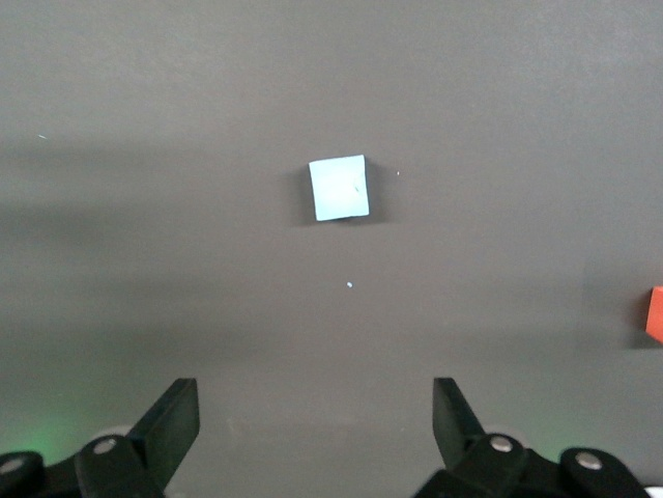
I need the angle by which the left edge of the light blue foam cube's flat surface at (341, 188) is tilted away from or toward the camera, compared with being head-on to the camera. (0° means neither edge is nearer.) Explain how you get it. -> Normal (right, down, forward): x=0.01, y=0.21, z=-0.98
Result: 2 deg toward
